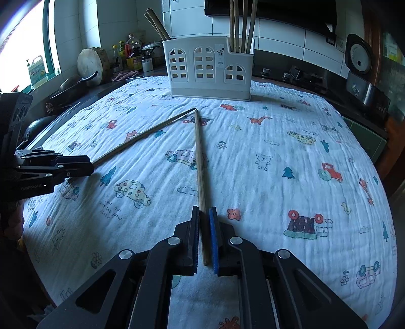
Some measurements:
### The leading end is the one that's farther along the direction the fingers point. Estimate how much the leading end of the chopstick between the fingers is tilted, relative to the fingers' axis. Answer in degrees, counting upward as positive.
33

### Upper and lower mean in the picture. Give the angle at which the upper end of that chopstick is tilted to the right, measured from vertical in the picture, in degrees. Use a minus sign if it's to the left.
-4

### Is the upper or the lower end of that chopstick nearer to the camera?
the lower end

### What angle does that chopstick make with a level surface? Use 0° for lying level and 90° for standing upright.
1°

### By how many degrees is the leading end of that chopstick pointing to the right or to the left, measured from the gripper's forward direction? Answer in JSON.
{"direction": "left", "degrees": 4}

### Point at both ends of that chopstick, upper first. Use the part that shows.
<195, 109> and <207, 265>

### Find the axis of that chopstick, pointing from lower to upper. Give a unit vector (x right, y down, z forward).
x=-0.06, y=-0.70, z=0.71

